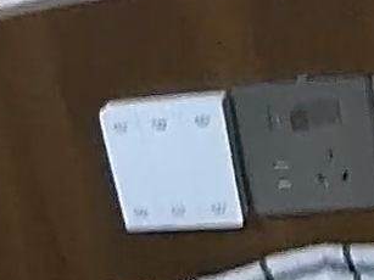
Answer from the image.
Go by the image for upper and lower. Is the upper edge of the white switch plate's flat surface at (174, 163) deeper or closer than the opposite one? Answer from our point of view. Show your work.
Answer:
Normal (right, down, forward): (-0.33, 0.39, -0.86)
Result: Closer
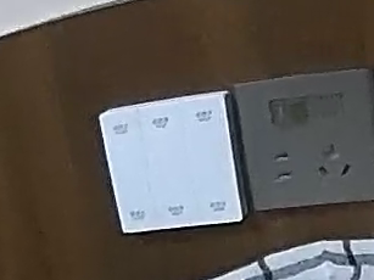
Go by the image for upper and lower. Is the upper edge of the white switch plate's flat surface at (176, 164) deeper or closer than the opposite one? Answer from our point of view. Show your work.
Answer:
Normal (right, down, forward): (-0.32, 0.25, -0.92)
Result: Closer
